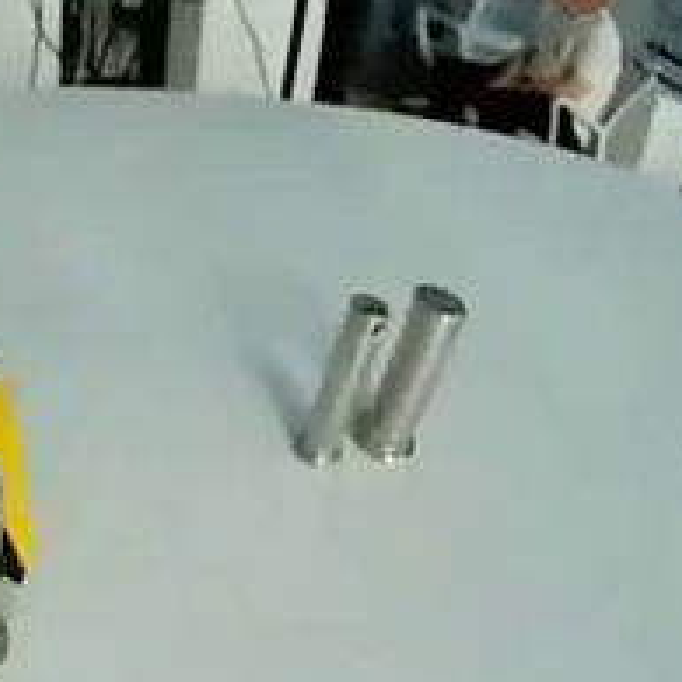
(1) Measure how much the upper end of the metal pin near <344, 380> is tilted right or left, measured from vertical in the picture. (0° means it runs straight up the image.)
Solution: 21 degrees right
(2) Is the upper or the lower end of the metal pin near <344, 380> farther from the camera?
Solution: lower
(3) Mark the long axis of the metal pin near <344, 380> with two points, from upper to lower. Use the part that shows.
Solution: <374, 296> and <311, 464>
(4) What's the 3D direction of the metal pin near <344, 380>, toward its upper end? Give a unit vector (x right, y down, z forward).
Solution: (0.31, -0.82, -0.48)
